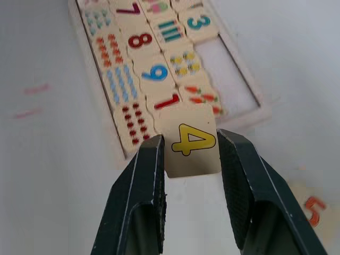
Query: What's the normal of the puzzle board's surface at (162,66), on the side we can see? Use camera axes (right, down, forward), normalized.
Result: x=0.00, y=-0.30, z=-0.96
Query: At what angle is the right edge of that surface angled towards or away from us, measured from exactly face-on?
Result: towards by 2 degrees
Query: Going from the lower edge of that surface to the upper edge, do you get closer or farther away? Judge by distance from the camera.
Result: farther away
